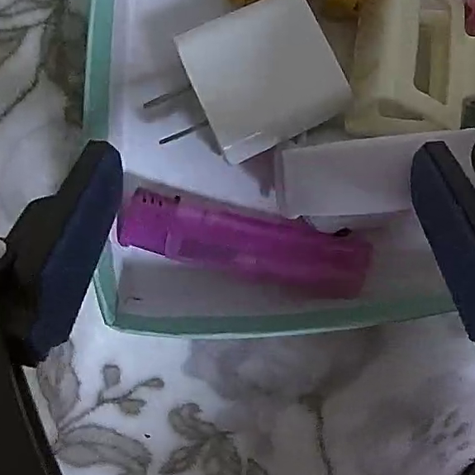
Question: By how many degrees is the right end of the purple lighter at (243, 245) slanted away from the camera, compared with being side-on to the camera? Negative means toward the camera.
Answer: 10

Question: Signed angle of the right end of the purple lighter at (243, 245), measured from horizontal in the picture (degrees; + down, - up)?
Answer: 14

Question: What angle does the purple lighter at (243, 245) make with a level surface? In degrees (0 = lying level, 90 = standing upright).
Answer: 2 deg

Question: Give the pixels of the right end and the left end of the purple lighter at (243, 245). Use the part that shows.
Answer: (369, 271) and (120, 210)

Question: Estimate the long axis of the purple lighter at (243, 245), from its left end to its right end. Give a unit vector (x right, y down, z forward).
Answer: (0.96, 0.25, 0.15)

